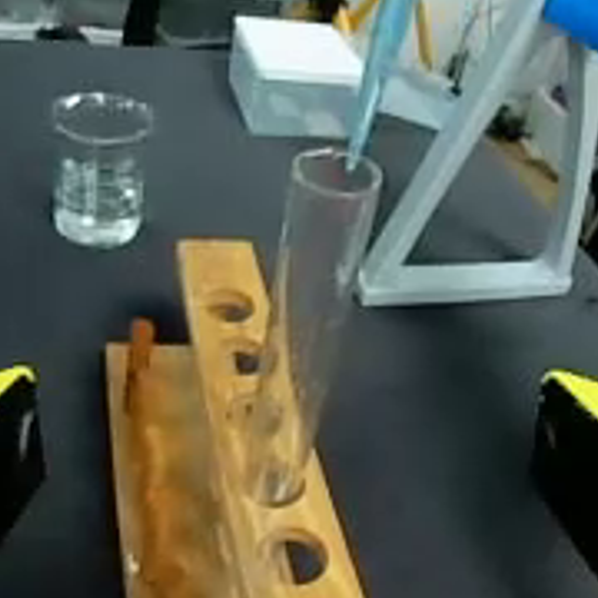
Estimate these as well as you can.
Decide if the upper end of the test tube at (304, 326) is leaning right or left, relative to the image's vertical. right
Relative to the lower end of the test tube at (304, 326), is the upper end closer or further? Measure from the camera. closer
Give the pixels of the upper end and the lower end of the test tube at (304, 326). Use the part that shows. (340, 148) and (265, 503)
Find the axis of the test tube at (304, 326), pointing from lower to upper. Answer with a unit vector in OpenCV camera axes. [0.14, -0.73, -0.67]
